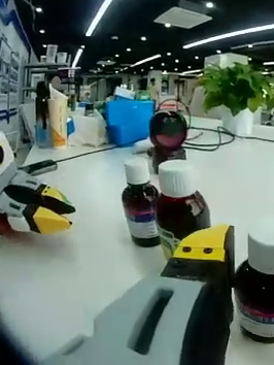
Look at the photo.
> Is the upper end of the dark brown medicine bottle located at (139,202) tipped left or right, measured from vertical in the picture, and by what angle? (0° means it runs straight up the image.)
Left by 6 deg
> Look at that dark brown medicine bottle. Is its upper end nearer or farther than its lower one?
Nearer
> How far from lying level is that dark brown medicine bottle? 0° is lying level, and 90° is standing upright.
76 deg
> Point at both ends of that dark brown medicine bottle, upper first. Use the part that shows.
(137,158) and (145,246)
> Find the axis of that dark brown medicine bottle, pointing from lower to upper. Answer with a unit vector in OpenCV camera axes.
x=-0.02, y=-0.99, z=-0.16
